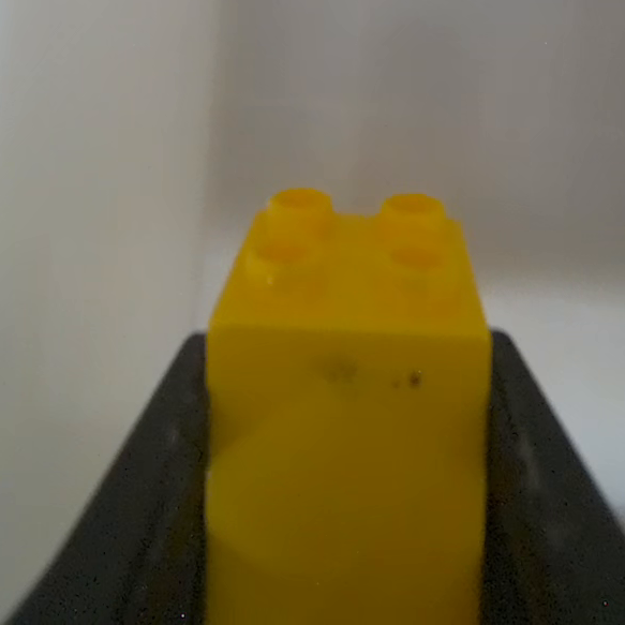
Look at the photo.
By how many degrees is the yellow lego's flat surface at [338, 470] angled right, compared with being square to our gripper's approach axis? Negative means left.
1

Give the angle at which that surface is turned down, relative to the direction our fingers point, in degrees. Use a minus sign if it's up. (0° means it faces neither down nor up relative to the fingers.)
-34

